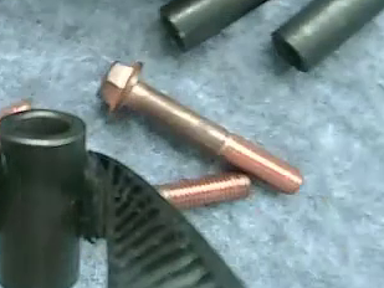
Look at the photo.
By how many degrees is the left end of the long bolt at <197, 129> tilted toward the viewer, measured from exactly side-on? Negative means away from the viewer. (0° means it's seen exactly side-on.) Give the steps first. Ends: left <104, 77>; right <300, 186>
Axis, right to left (right, down, forward): x=-0.85, y=-0.47, z=-0.25
Result: 15
